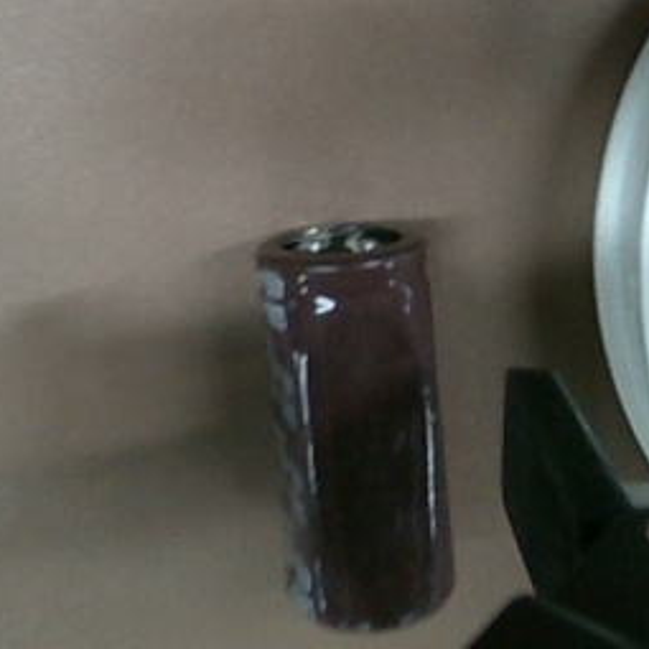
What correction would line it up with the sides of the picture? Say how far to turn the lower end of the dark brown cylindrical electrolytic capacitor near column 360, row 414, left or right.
Turn it 3 degrees left.

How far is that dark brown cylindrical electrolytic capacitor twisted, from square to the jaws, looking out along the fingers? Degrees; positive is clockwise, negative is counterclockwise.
-2

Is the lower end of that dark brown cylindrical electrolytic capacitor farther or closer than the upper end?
Farther.

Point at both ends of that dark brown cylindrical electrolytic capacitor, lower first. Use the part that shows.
column 372, row 628 and column 349, row 224

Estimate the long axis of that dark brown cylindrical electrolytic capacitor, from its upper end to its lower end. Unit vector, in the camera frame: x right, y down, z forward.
(0.05, 0.96, 0.26)

